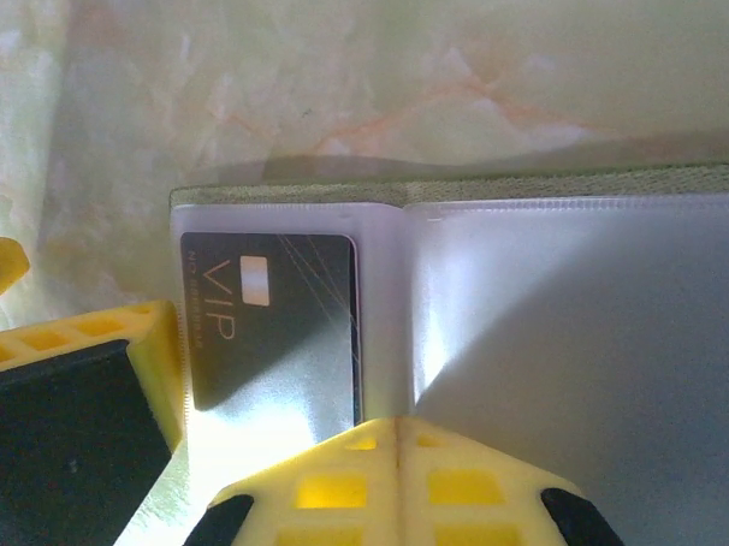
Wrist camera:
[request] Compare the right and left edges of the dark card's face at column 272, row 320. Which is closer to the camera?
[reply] the right edge
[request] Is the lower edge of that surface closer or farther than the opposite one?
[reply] farther
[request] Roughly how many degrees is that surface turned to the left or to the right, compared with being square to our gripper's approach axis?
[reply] to the left by 29 degrees
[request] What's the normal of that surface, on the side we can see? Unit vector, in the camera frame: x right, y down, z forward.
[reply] (-0.52, 0.18, -0.83)
